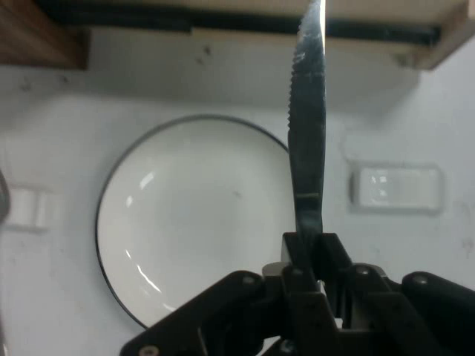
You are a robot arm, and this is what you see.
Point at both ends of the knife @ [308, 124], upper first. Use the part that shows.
[311, 0] and [305, 239]
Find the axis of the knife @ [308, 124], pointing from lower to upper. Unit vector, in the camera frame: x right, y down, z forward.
[0.00, -0.99, -0.14]
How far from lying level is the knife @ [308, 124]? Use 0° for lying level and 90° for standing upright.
14°
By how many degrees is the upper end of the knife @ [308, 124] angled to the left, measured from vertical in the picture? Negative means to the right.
-1
